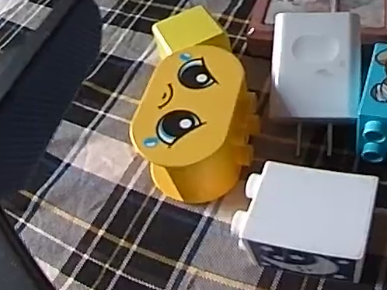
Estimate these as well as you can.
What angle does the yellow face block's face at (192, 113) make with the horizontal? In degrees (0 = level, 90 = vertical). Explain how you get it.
Normal (right, down, forward): (-0.20, -0.53, -0.82)
Up: (-0.20, -0.54, -0.82)
Result: 0°
